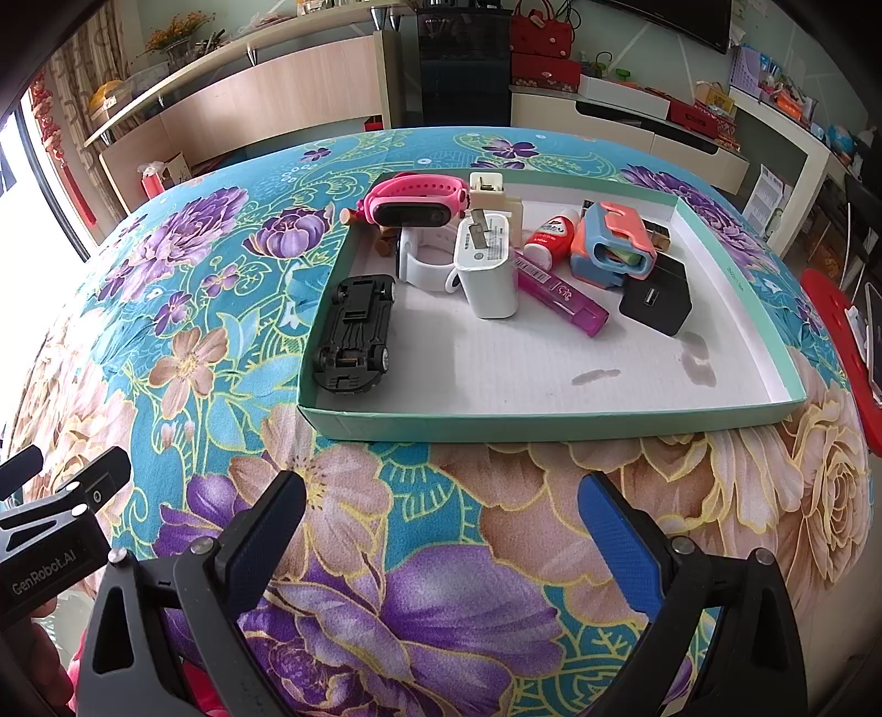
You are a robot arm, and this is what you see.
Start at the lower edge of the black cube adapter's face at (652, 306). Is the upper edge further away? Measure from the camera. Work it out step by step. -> Normal (right, down, forward): [-0.50, 0.66, -0.56]
Result: No
